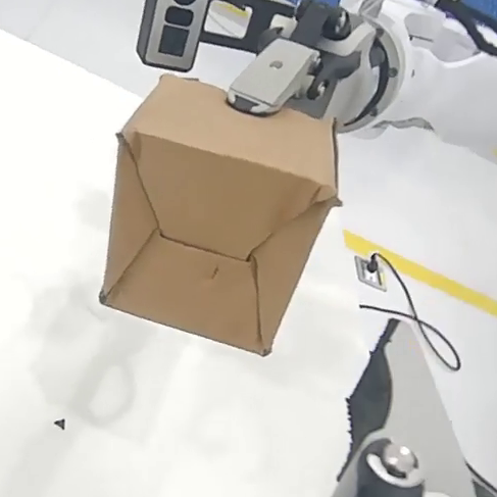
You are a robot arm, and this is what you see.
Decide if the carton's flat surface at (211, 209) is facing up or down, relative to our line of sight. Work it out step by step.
Normal (right, down, forward): x=-0.10, y=0.52, z=-0.85
Result: down

